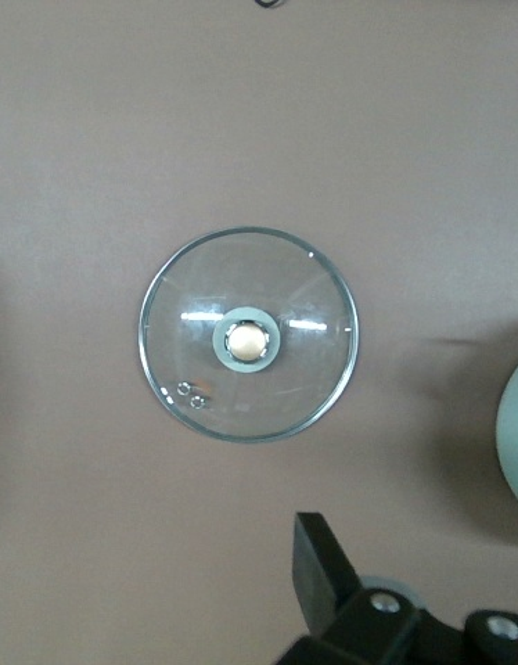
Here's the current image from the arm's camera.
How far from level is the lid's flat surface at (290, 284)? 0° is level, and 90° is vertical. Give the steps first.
Normal (right, down, forward): x=0.06, y=0.06, z=-1.00
Up: x=0.06, y=0.06, z=-1.00
Result: 0 degrees
